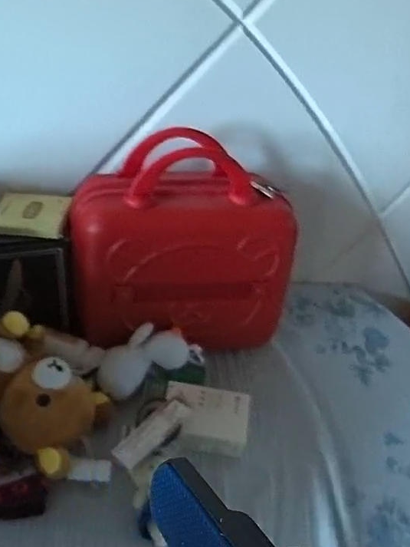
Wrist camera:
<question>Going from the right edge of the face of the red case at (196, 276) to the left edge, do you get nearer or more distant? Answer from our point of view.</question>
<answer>Nearer.</answer>
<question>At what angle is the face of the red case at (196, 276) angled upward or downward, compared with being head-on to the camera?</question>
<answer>34 degrees downward.</answer>
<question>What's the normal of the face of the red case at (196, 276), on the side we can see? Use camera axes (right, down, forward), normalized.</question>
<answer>x=0.24, y=0.53, z=-0.81</answer>
